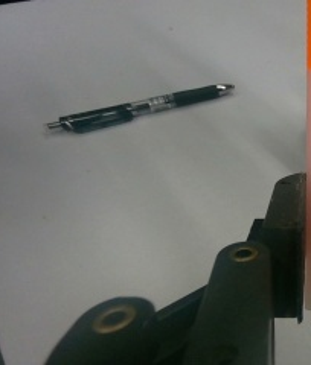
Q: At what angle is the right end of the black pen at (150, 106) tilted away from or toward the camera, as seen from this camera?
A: 3 deg away
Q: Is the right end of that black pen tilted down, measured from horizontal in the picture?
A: nope
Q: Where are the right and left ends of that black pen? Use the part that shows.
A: (234, 86) and (49, 130)
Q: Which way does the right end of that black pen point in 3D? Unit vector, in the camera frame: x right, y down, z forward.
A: [0.94, -0.34, -0.01]
